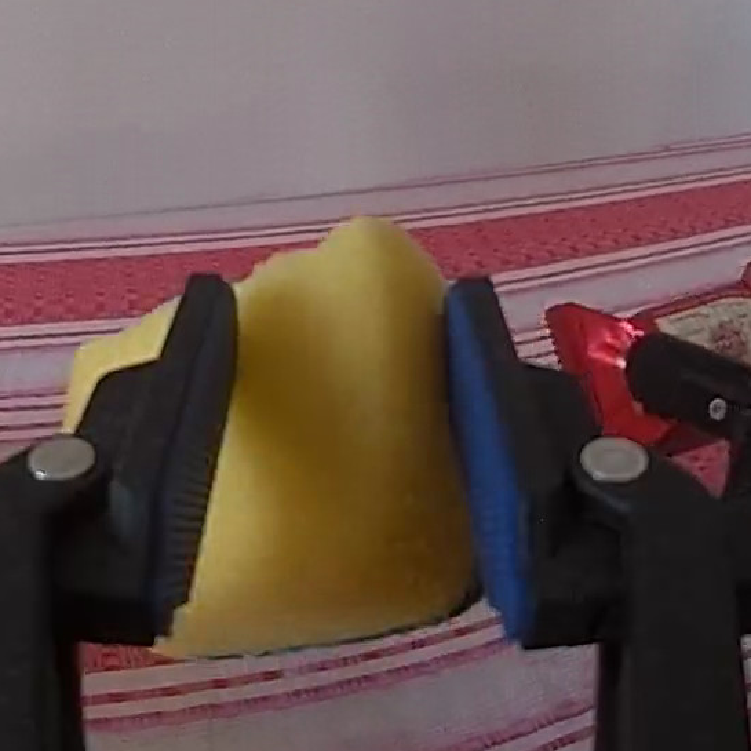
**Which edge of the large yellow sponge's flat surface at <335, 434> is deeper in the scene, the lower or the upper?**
The upper edge.

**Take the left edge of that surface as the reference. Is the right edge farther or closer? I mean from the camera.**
Closer.

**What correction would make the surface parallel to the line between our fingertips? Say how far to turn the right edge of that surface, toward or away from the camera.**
Turn it away from the camera by 31 degrees.

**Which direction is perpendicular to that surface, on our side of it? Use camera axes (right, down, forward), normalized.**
(-0.46, -0.22, -0.86)

